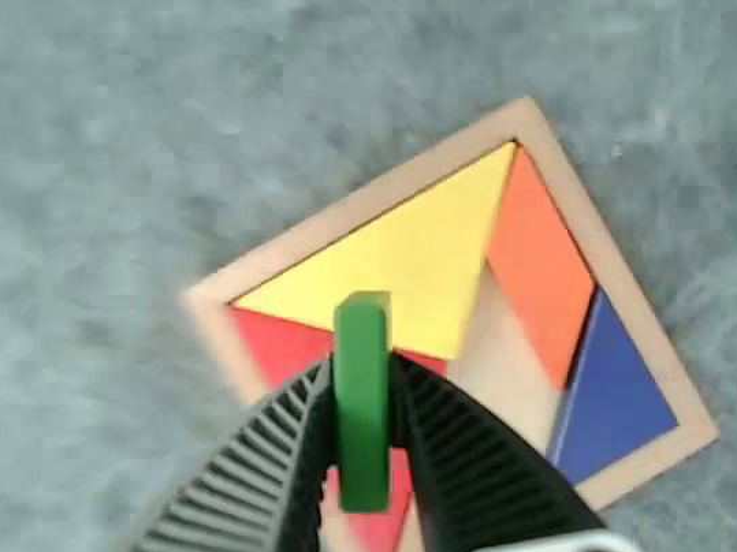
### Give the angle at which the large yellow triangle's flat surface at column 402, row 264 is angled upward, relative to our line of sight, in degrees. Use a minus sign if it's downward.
4

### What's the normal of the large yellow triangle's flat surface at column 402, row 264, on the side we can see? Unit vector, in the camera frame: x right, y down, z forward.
[-0.04, -0.04, -1.00]

